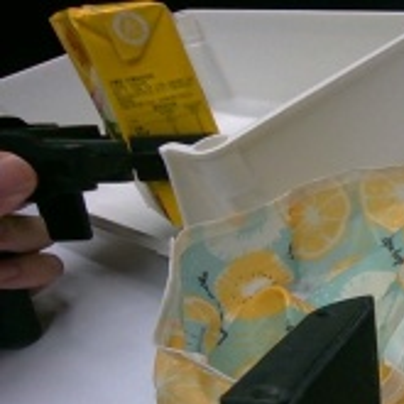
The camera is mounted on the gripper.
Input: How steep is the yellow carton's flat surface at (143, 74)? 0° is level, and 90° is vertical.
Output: 80°
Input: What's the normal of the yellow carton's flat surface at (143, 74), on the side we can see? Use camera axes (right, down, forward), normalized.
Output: x=0.14, y=0.20, z=-0.97
